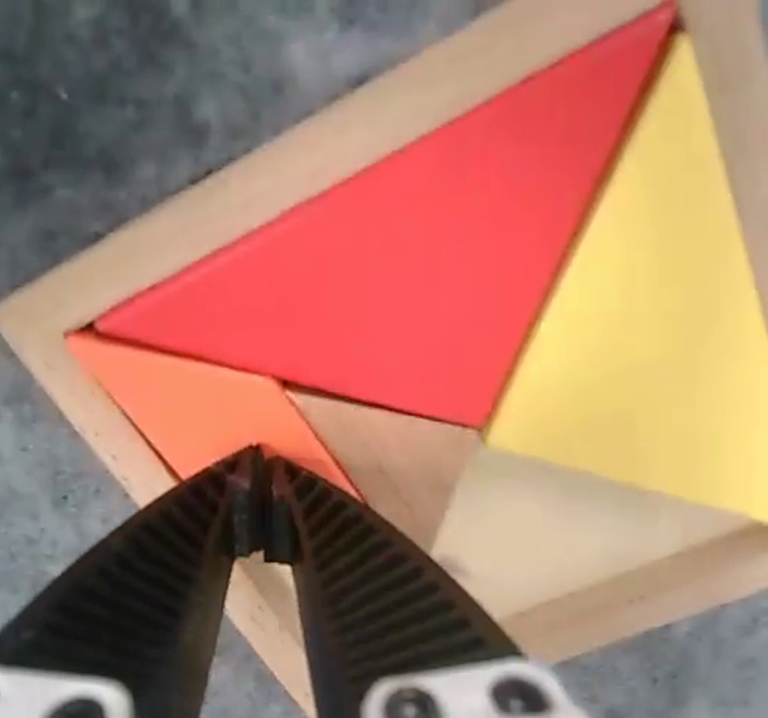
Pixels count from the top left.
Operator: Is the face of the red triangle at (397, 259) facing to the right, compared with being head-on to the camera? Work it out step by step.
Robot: Normal (right, down, forward): [0.14, 0.44, -0.89]
Result: Yep.
